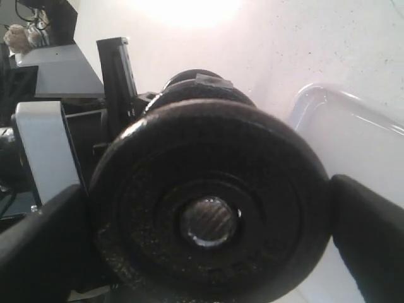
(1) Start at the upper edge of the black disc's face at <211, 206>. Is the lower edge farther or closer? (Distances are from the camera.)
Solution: farther
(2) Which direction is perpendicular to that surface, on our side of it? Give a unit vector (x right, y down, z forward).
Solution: x=-0.02, y=0.32, z=-0.95
